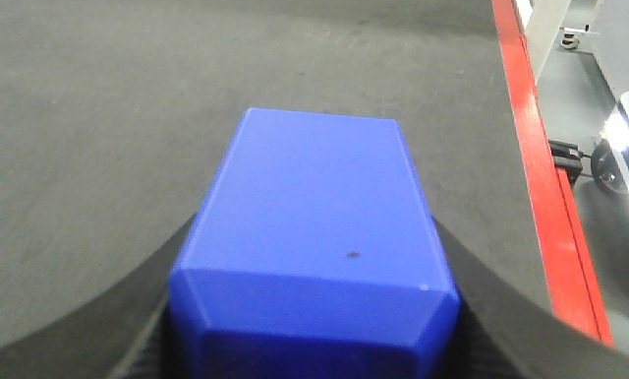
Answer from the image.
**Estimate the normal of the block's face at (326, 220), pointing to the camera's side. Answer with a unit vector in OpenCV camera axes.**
(0.07, -0.85, -0.53)

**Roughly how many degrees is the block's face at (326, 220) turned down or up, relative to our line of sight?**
up by 55°

